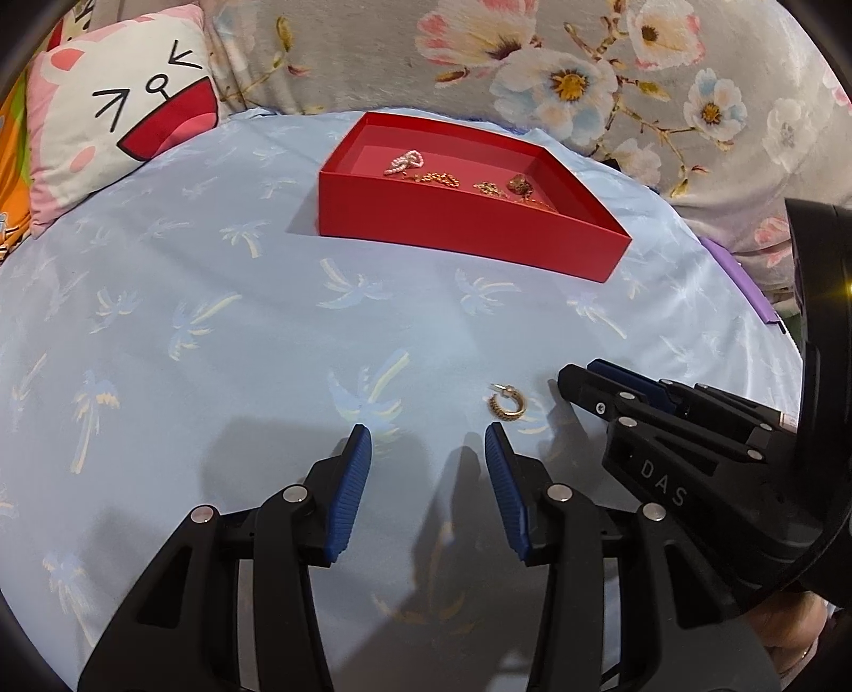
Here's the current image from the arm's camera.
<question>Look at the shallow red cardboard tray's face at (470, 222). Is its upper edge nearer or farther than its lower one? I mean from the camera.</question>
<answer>Nearer.</answer>
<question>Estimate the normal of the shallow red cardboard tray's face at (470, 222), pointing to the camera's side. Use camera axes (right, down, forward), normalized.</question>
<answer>x=0.02, y=0.79, z=-0.62</answer>
